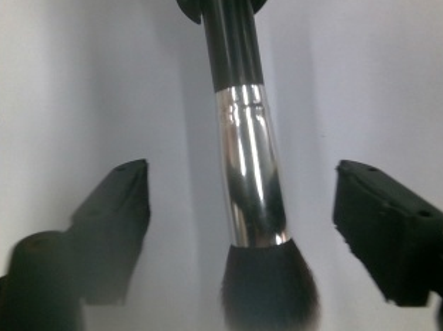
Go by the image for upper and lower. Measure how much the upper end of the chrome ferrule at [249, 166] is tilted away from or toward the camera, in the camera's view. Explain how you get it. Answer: Ends: upper [237, 86]; lower [261, 247]
Axis, lower to upper (right, down, forward): (-0.14, -0.99, 0.05)
Result: 2 degrees away
